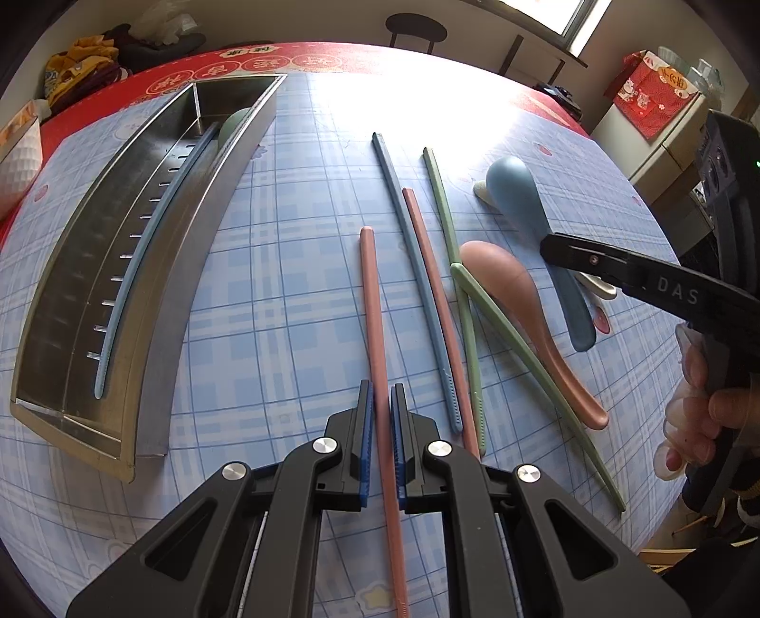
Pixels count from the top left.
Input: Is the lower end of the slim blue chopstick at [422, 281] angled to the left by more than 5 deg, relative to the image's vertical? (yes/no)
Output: No.
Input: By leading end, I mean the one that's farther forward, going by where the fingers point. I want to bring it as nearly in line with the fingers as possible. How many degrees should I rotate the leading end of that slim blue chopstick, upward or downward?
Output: Turn it downward by 52 deg.
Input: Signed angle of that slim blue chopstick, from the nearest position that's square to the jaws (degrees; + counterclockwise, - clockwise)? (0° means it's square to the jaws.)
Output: 13
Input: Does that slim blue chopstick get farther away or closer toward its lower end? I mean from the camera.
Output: Closer.
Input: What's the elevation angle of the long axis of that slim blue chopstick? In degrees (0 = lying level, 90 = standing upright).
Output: 0 deg.
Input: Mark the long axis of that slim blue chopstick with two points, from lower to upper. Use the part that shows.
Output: [458, 433] and [375, 132]
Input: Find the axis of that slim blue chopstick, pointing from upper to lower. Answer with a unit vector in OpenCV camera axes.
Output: x=0.18, y=0.90, z=-0.39
